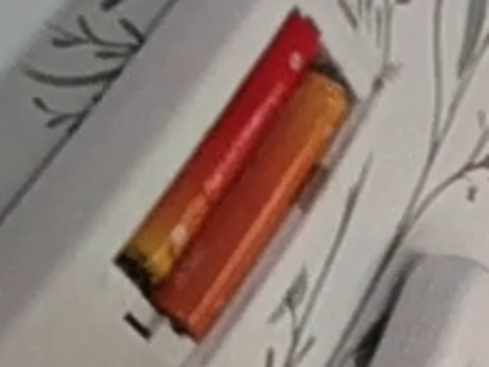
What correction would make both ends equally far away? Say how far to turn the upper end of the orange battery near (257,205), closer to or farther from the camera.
turn it closer to the camera by 25 deg
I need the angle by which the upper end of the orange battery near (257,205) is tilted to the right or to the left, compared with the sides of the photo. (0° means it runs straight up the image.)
to the right by 34 deg
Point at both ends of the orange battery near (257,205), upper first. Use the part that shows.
(337,82) and (171,324)
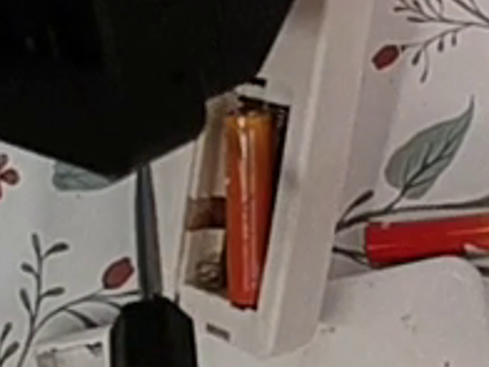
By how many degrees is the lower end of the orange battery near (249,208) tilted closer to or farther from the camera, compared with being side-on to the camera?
farther from the camera by 15 deg
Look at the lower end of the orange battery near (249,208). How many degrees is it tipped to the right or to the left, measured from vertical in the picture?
to the left by 4 deg
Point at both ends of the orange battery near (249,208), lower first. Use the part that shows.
(242,307) and (255,109)
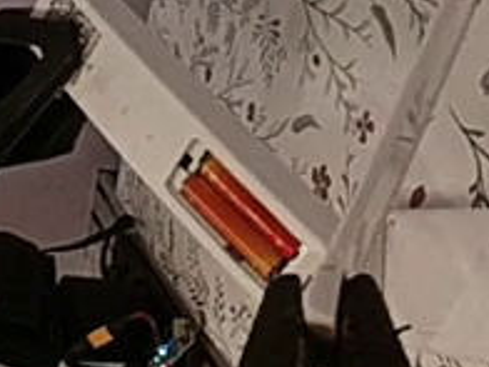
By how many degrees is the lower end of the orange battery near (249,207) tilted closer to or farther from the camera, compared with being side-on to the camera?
closer to the camera by 15 deg
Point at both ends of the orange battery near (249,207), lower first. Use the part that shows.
(296,254) and (203,160)
